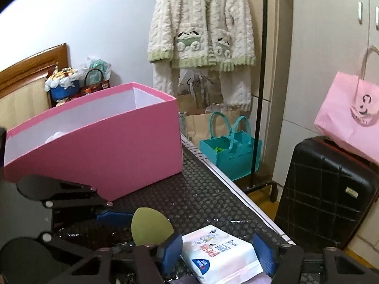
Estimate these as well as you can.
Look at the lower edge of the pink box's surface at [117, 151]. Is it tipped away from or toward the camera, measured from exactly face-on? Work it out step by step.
Normal (right, down, forward): (0.52, 0.38, -0.77)
Result: Away
